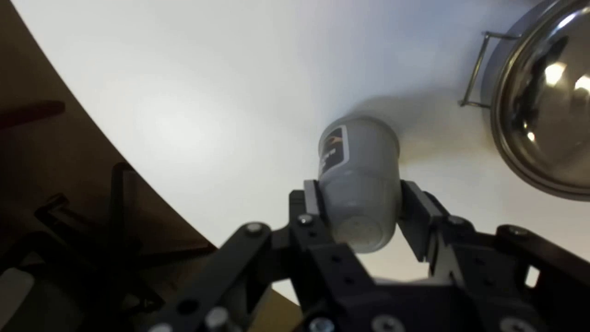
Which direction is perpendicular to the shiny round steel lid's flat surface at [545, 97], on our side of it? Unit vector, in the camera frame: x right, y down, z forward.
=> (-0.14, 0.51, -0.85)
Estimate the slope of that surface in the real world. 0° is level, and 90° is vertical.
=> 6°
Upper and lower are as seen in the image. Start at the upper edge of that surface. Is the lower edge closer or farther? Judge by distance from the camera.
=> farther
